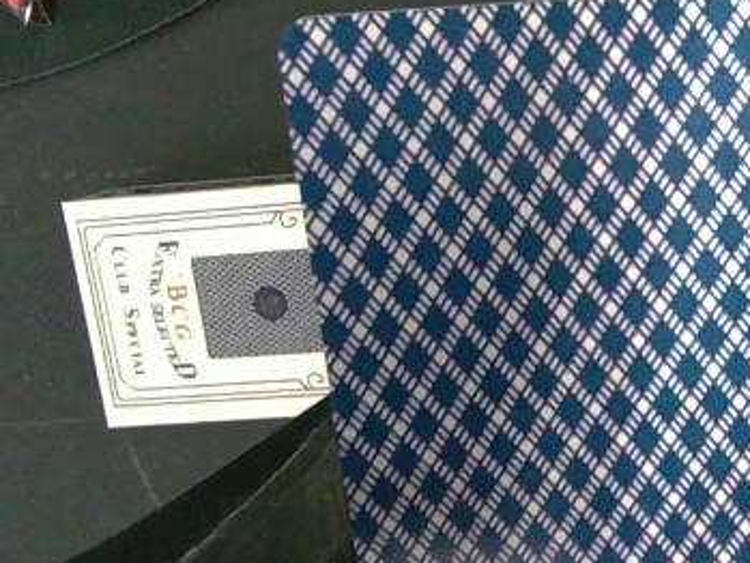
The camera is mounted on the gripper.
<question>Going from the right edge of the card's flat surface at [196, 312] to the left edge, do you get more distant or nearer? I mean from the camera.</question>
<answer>more distant</answer>
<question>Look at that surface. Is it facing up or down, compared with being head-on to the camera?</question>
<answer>down</answer>
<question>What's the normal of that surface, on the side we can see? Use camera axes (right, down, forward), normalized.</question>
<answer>x=-0.40, y=0.30, z=-0.87</answer>
